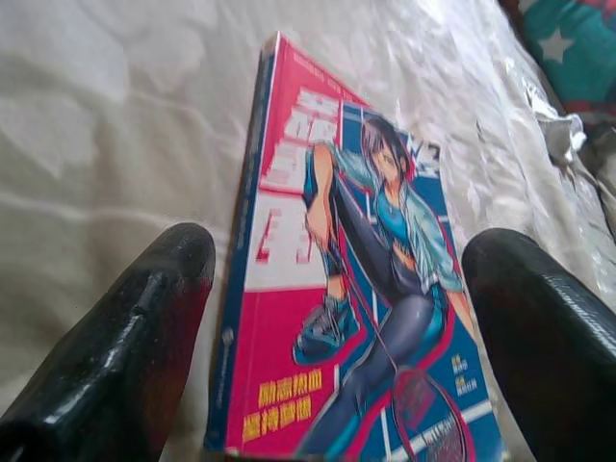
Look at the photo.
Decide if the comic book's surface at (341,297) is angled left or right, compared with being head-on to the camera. Right.
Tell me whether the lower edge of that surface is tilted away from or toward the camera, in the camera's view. Toward.
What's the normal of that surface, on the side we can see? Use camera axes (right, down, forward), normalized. [0.62, -0.39, -0.68]
